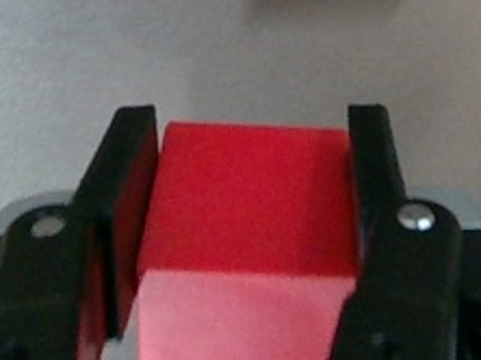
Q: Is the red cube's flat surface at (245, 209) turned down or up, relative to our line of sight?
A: up
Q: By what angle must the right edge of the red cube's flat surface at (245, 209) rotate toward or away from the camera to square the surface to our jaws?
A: turn it 1 deg toward the camera
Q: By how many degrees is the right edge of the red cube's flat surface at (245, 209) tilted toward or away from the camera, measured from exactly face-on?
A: 3 deg toward the camera
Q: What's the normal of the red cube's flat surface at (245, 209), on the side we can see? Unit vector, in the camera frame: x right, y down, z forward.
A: x=-0.04, y=-0.71, z=-0.70
